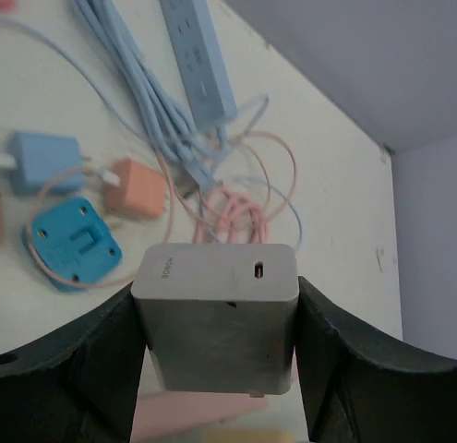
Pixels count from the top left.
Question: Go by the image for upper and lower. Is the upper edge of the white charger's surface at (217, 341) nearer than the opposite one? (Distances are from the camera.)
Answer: Yes.

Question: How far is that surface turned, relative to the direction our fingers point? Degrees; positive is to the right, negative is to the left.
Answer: -5

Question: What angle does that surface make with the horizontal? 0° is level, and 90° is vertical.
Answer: 66°.

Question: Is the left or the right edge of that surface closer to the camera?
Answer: Right.

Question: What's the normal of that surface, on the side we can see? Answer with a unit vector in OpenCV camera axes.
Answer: [-0.11, 0.56, -0.82]

